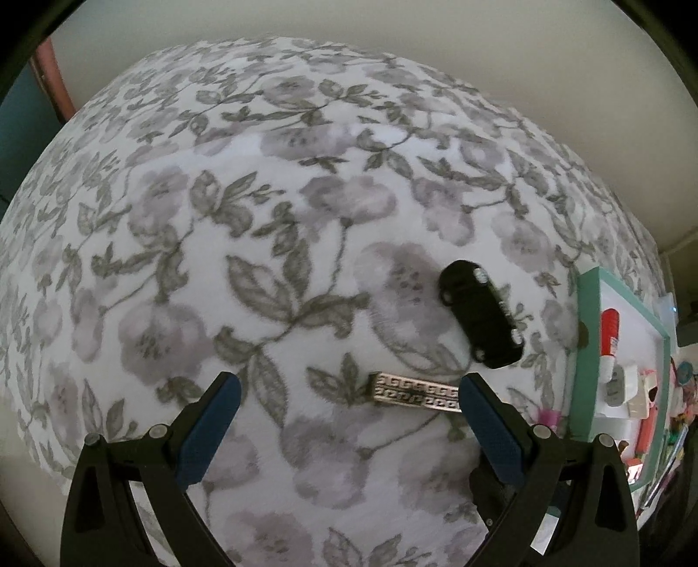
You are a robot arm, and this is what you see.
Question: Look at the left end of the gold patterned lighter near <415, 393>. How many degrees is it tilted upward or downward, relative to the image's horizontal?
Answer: 10° up

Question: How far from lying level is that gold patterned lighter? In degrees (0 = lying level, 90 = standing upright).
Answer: 1°

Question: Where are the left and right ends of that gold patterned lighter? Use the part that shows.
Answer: <367, 384> and <463, 401>

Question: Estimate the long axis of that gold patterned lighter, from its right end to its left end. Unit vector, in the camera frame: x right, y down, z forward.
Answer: x=-0.97, y=-0.25, z=-0.04

